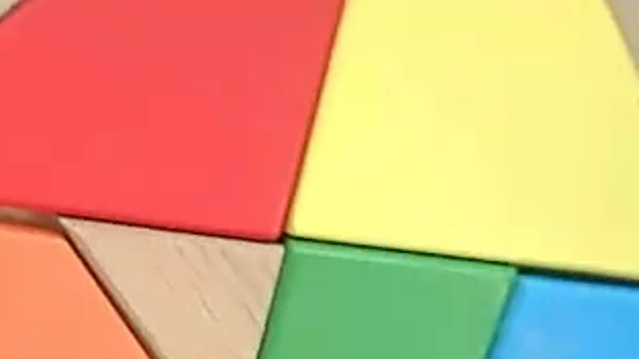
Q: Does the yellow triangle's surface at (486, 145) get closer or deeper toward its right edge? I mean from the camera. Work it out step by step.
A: Normal (right, down, forward): x=0.30, y=0.15, z=-0.94
Result: Deeper.
